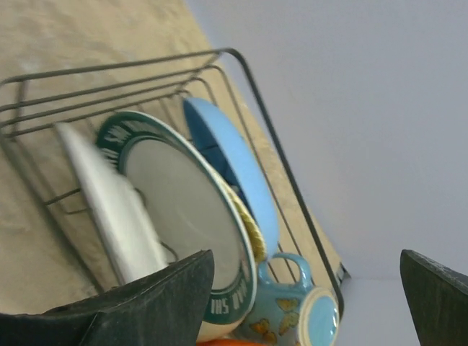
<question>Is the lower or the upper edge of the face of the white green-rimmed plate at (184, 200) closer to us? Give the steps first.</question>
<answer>Normal (right, down, forward): x=-0.64, y=0.37, z=-0.67
Result: Upper.</answer>
